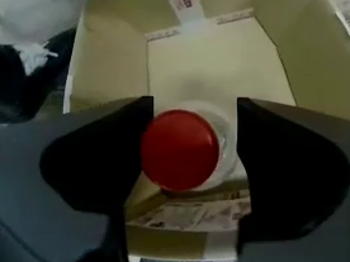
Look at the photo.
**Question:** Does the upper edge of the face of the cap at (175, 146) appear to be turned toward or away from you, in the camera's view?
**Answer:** toward

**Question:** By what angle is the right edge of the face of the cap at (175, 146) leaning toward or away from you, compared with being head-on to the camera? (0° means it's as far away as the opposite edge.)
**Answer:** 7° toward

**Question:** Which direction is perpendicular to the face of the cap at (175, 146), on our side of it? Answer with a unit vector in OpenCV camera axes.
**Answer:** (-0.11, 0.23, -0.97)

